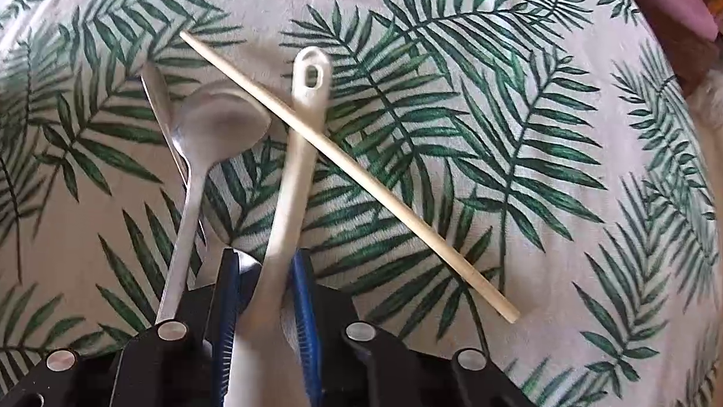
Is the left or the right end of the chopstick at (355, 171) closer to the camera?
the right end
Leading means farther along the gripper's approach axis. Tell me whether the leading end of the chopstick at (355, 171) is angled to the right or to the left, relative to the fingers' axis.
to the left
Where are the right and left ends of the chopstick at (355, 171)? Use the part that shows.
(517, 319) and (180, 33)
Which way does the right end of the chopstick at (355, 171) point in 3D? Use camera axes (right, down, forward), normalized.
(0.75, 0.65, -0.11)
